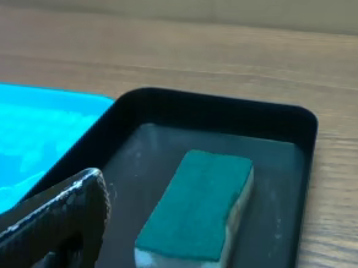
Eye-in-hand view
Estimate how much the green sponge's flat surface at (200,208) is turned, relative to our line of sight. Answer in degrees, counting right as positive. -7
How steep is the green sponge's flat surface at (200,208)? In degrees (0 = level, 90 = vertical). 1°.
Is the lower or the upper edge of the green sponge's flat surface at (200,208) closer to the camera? Lower.
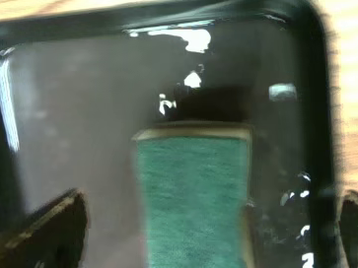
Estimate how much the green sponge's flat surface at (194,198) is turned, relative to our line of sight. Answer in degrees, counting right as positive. -7
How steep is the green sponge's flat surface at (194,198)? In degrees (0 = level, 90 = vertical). 1°.
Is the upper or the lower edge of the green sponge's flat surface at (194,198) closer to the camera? Upper.
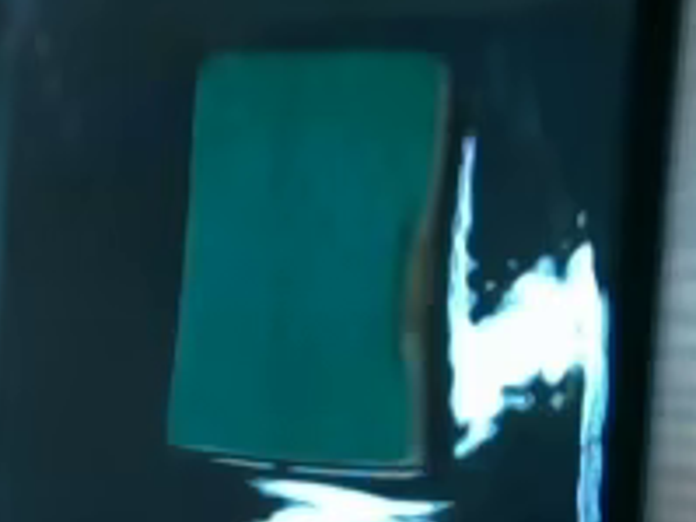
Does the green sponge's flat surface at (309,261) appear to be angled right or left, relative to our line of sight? Left.
